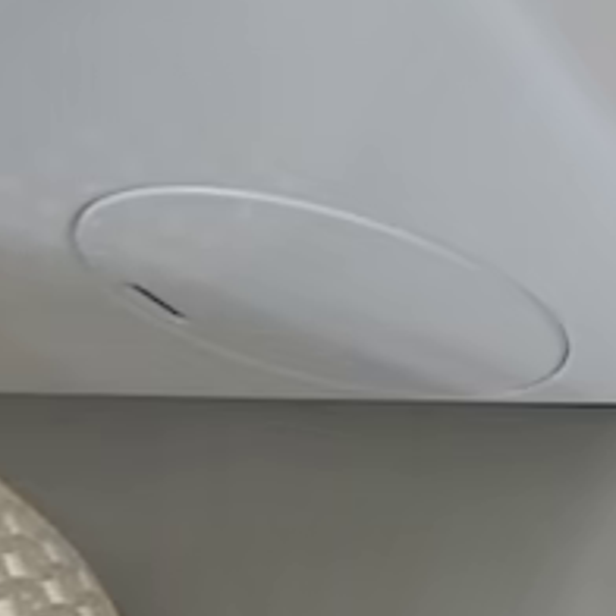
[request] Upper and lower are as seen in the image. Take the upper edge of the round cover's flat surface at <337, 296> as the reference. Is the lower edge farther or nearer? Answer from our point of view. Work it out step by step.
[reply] Normal (right, down, forward): [-0.32, 0.88, -0.36]
Result: Farther
